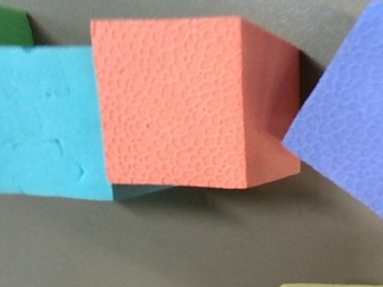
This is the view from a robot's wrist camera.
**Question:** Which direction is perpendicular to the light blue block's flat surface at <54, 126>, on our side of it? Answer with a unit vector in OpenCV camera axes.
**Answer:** [-0.51, 0.06, -0.86]

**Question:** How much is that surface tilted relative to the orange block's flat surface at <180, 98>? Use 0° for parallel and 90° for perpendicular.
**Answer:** 1°.

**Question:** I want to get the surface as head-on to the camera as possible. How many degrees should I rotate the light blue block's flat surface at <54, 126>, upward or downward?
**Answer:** Turn it upward by 5°.

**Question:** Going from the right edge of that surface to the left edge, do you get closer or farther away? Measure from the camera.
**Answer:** Farther away.

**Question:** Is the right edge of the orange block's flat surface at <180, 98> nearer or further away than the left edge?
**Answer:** Nearer.

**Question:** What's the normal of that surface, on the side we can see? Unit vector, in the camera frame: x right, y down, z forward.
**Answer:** [-0.52, 0.06, -0.85]

